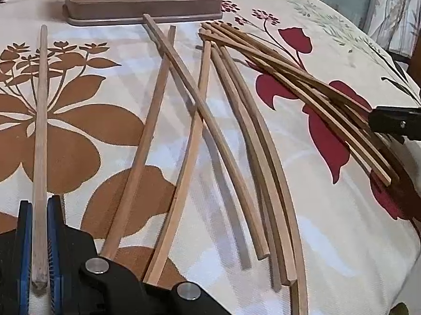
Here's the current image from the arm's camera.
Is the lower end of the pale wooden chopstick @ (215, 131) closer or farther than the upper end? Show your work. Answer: Ends: lower (265, 257); upper (143, 14)
Axis, upper to lower (right, down, forward): x=0.36, y=0.76, z=-0.54
Result: closer
